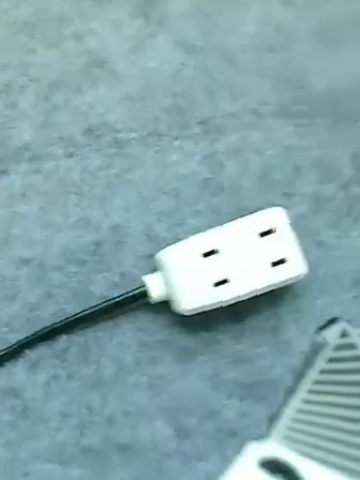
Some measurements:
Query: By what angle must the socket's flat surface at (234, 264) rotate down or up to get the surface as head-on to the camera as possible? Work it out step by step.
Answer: Normal (right, down, forward): [0.11, -0.08, -0.99]
Result: Turn it down by 2°.
